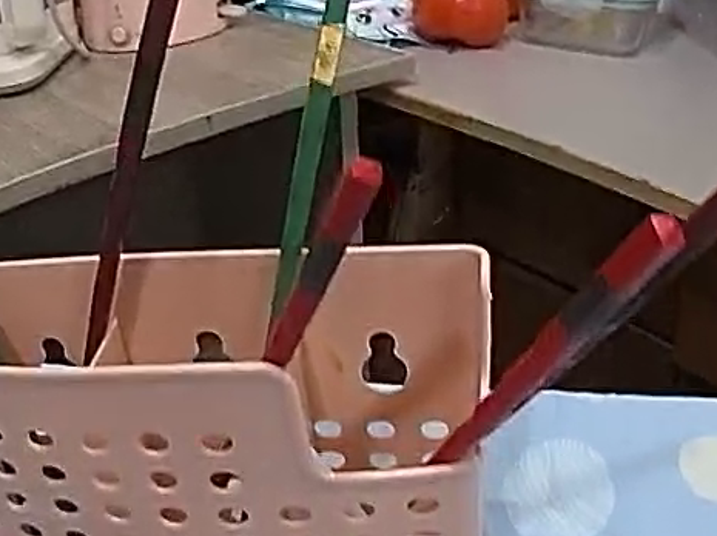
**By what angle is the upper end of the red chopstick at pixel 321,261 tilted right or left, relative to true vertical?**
24 deg right

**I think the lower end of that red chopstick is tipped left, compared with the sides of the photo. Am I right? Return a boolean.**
true

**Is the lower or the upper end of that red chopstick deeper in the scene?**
lower

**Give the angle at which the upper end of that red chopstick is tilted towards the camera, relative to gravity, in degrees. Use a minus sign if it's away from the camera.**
20

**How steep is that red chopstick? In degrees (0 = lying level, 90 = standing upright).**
60 deg

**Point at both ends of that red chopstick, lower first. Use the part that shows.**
271,364 and 373,159

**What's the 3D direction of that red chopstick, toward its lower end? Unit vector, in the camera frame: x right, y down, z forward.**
[-0.34, 0.64, 0.69]

